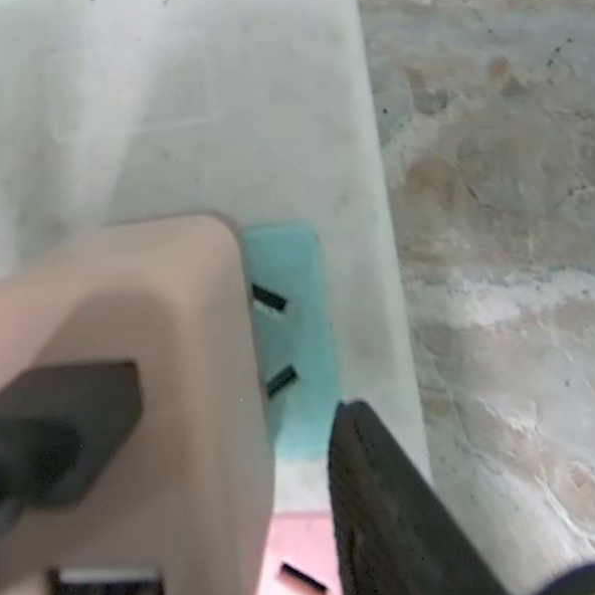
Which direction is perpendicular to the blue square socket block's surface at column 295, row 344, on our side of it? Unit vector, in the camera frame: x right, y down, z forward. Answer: x=0.03, y=0.26, z=-0.97
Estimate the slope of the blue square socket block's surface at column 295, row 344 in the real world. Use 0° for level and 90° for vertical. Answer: 0°
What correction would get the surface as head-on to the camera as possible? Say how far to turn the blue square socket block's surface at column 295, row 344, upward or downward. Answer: turn it upward by 18°
